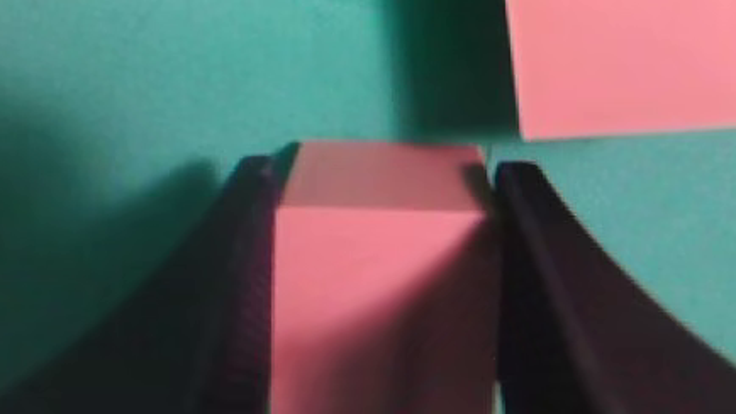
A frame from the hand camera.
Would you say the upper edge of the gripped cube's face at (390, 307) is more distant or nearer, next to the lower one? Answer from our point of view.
nearer
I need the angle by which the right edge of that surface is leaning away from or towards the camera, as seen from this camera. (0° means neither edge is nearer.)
towards the camera by 2 deg
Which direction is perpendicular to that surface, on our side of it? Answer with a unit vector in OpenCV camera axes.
(-0.06, 0.30, -0.95)
